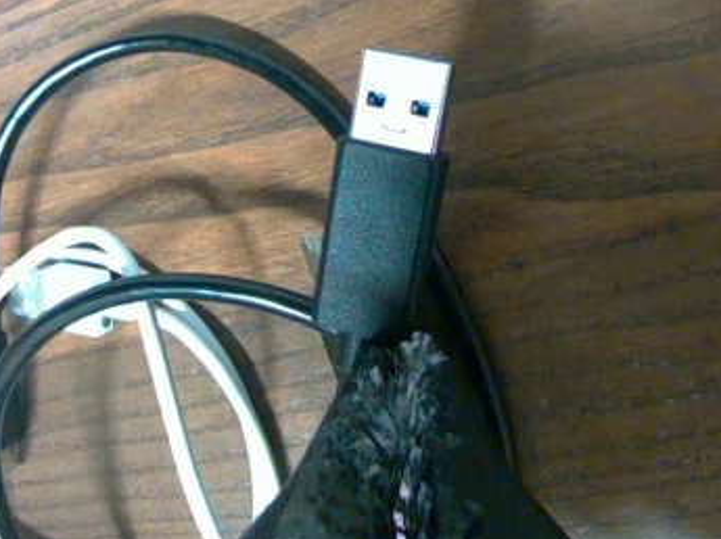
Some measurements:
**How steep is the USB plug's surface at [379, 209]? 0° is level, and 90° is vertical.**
15°

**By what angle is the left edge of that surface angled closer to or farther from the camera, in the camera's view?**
13° farther

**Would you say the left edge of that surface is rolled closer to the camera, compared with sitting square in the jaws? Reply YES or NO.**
NO

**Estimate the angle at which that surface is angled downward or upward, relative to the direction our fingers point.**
19° up

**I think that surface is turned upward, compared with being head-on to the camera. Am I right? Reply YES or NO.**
NO

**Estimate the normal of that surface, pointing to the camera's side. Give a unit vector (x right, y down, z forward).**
x=-0.26, y=0.23, z=-0.94

